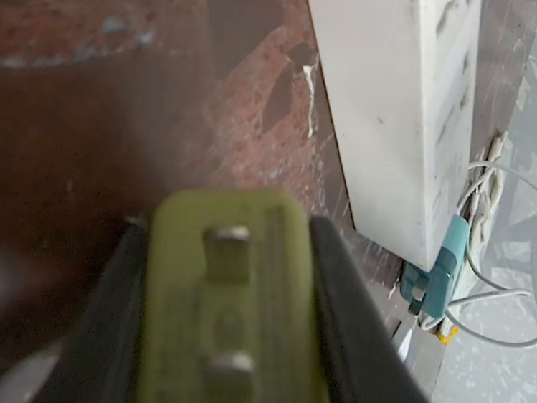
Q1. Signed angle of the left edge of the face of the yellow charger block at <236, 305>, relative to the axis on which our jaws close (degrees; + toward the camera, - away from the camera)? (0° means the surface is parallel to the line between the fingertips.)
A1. 0

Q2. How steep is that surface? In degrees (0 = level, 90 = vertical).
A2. 71 deg

